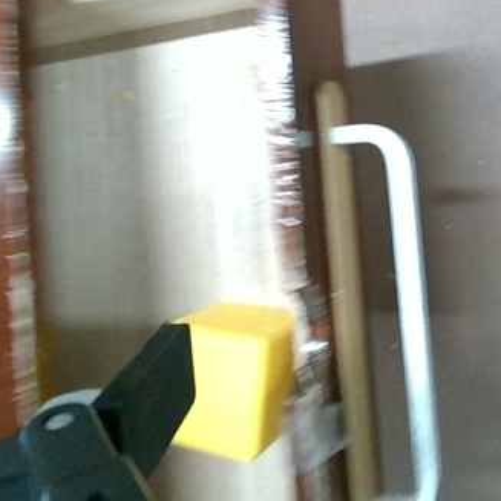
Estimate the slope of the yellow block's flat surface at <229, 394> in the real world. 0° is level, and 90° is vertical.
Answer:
0 deg.
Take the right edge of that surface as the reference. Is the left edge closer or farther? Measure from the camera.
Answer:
Farther.
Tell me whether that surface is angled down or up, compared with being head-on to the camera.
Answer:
Down.
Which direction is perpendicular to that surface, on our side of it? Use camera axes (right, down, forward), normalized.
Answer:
[-0.50, 0.14, -0.85]
